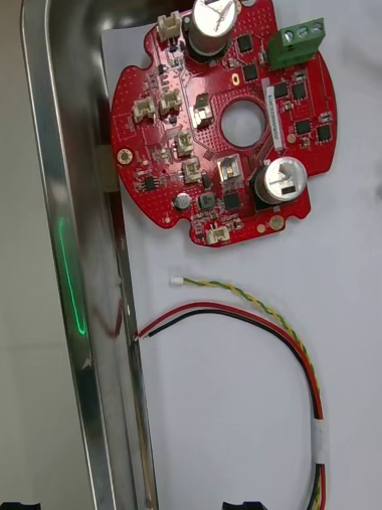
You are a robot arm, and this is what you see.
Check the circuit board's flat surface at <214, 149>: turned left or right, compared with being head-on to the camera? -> Right
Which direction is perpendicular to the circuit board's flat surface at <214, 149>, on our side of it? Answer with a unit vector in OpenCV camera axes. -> x=0.13, y=0.02, z=-0.99
